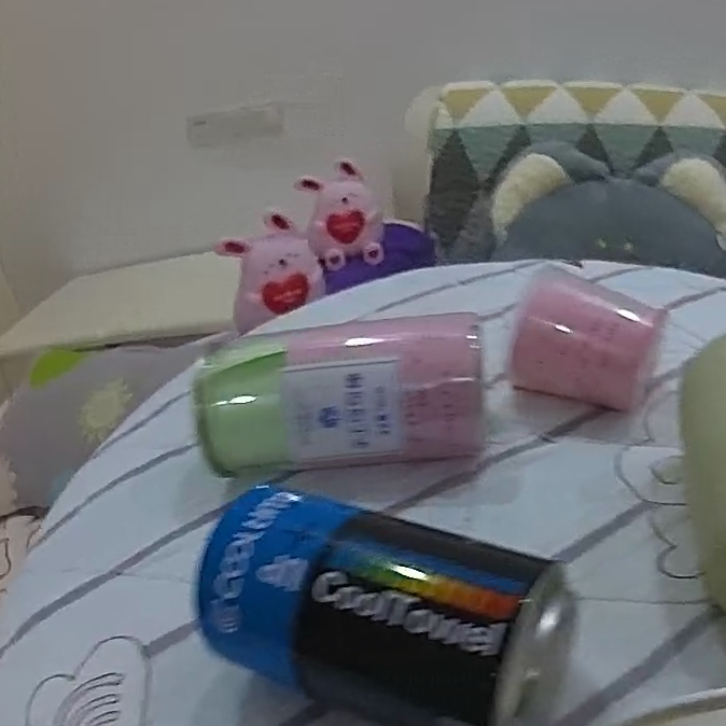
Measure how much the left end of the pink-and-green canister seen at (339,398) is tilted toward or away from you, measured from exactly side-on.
away from me by 14 degrees
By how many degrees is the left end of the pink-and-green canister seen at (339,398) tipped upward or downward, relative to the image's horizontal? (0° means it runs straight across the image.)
downward by 6 degrees
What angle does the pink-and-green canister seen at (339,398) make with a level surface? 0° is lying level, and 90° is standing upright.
1 degree
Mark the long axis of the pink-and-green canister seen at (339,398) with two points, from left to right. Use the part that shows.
(193,417) and (487,386)
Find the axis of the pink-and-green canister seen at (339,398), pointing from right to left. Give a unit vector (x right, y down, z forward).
x=-0.98, y=0.08, z=0.19
